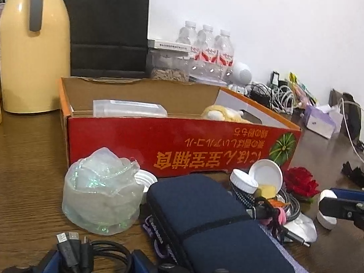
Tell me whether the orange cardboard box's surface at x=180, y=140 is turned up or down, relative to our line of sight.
down
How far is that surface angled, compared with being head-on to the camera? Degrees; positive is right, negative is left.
29
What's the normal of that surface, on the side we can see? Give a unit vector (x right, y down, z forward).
(0.44, 0.44, -0.79)
